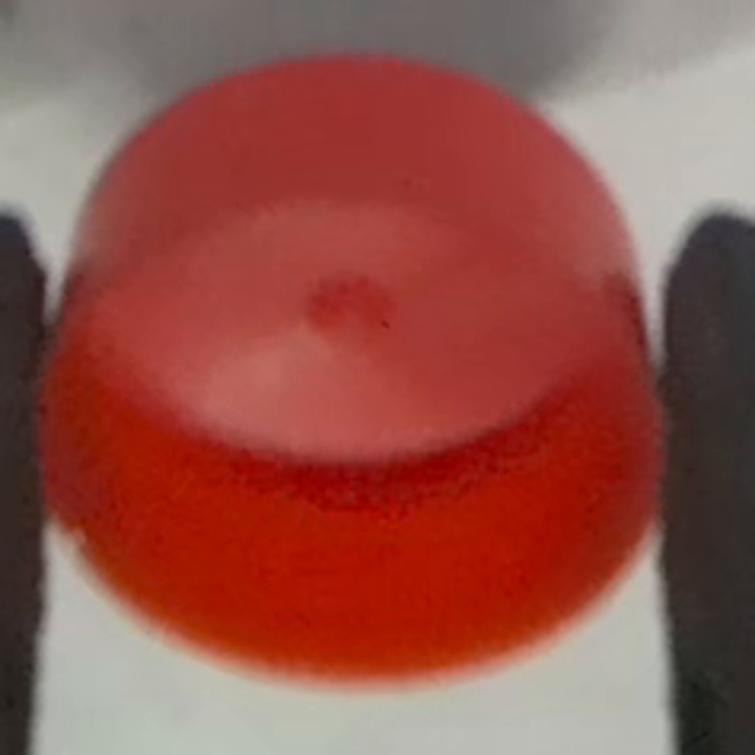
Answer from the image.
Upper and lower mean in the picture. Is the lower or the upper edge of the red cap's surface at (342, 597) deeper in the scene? lower
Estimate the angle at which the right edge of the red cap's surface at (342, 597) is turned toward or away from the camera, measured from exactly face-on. toward by 3 degrees
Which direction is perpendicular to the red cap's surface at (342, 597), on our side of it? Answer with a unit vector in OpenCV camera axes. x=-0.03, y=0.57, z=-0.82
